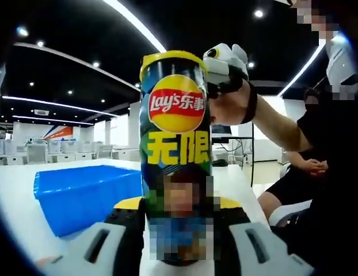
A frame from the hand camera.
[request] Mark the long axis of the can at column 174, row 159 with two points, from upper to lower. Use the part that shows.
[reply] column 172, row 50 and column 178, row 265
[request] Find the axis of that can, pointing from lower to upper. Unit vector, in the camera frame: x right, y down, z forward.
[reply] x=-0.03, y=-0.99, z=0.11
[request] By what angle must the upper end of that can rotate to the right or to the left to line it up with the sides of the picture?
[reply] Turn it right by 2°
